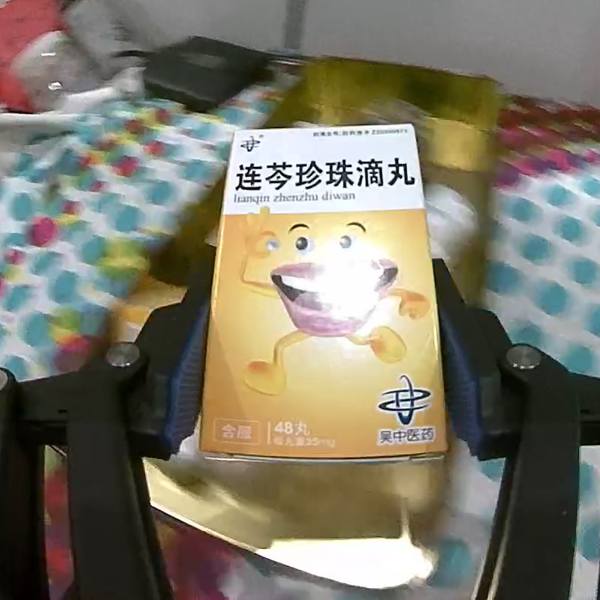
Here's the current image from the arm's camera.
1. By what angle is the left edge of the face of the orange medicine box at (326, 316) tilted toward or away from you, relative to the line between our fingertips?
3° away
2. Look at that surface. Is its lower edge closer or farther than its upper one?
Closer
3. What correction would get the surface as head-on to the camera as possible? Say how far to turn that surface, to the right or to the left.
Turn it 2° right
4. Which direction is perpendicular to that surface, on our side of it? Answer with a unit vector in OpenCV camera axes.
[-0.08, -0.39, -0.92]
